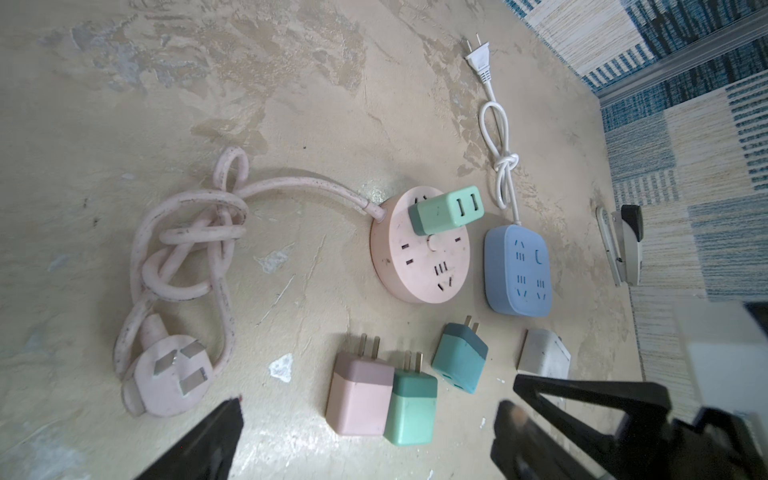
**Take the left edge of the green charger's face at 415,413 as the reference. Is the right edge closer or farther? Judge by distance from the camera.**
farther

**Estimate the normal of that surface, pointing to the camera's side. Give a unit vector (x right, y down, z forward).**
[0.58, -0.12, -0.81]

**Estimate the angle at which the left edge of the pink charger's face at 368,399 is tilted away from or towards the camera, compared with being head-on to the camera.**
towards by 32 degrees

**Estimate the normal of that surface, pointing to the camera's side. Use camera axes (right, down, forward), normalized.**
[0.56, -0.12, -0.82]

